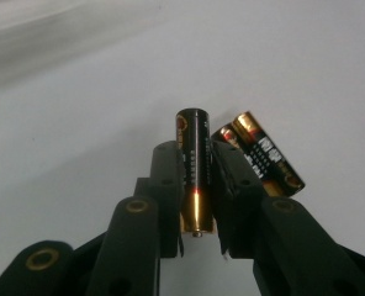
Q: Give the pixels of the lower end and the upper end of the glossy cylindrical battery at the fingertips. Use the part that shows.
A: (198, 236) and (194, 108)
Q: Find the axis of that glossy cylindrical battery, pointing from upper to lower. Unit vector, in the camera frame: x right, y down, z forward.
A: x=0.02, y=0.98, z=-0.21
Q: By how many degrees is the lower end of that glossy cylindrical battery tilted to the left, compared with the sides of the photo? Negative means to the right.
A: -2
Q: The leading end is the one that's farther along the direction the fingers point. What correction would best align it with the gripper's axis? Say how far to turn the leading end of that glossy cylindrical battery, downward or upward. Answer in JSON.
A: {"turn": "down", "degrees": 60}
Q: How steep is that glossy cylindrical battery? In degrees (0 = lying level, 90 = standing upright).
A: 9°
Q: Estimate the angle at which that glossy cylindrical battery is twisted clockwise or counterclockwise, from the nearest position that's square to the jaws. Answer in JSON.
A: {"direction": "CCW", "degrees": 1}
